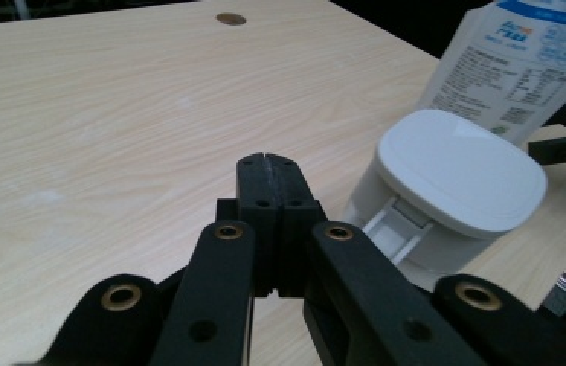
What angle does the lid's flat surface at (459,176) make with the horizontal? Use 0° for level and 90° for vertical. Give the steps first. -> Normal (right, down, forward): [0.22, -0.66, -0.72]
Up: [0.22, -0.66, -0.71]
Result: 0 degrees
